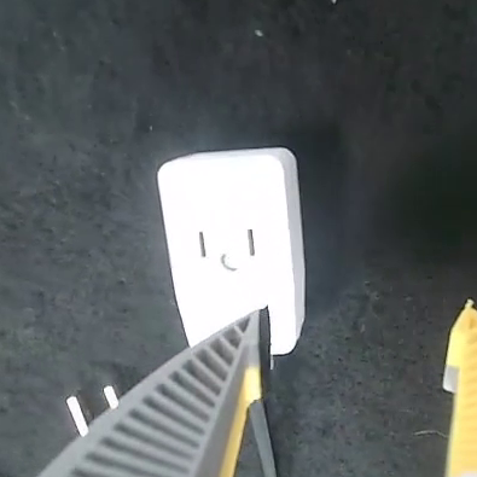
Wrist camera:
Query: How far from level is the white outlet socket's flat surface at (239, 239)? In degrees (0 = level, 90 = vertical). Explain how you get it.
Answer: Normal (right, down, forward): [-0.23, 0.26, -0.94]
Up: [-0.25, 0.24, -0.94]
Result: 2 degrees
